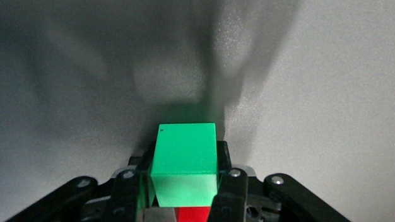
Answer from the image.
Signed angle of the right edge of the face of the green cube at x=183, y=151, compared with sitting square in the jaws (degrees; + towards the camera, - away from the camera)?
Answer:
0
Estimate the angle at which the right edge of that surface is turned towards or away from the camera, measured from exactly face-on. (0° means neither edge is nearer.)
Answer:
Towards the camera by 5 degrees.
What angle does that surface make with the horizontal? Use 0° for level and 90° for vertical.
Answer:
88 degrees.
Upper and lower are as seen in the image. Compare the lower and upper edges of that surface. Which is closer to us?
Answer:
The lower edge.
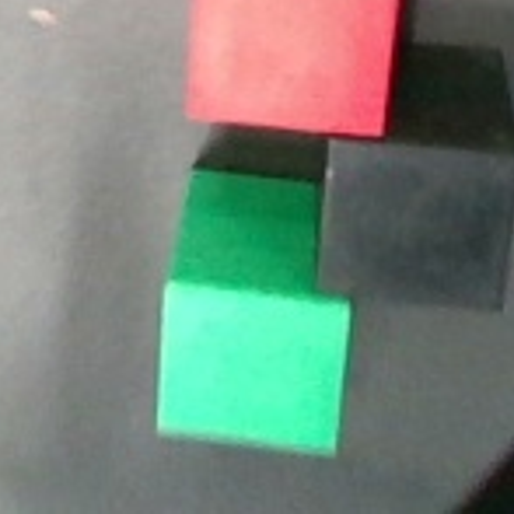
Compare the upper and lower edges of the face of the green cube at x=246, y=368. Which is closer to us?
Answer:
The upper edge.
